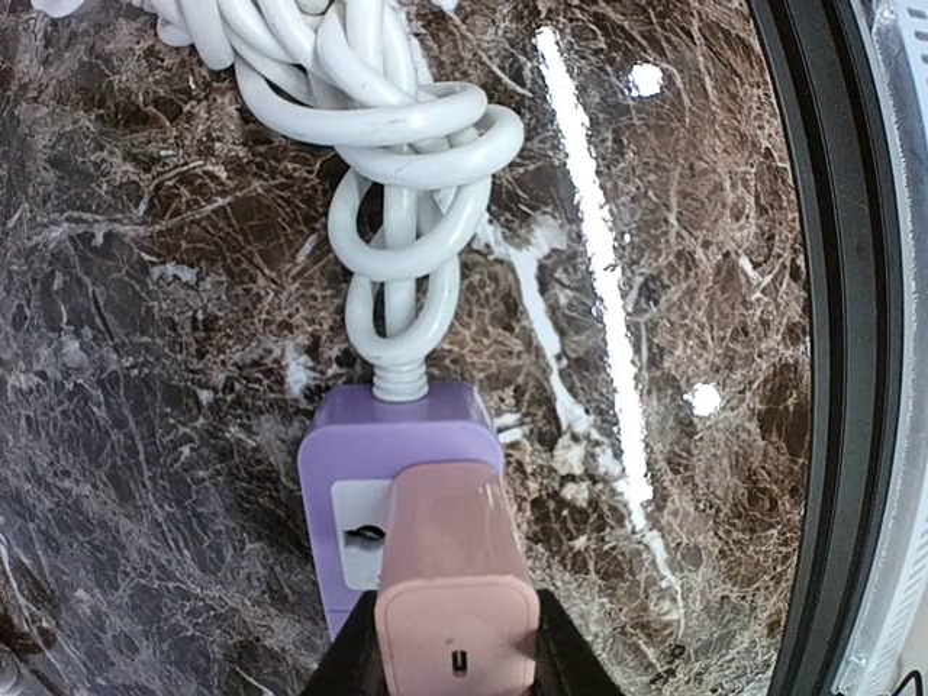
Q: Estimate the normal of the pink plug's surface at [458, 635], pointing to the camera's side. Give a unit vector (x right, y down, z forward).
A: [0.06, 0.17, -0.98]
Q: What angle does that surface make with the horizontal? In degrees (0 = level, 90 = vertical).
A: 3 deg
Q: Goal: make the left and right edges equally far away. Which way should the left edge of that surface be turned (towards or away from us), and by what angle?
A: Turn it away from us by 4 deg
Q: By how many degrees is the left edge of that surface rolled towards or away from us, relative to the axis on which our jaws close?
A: Towards by 3 deg
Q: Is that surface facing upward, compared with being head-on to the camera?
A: No
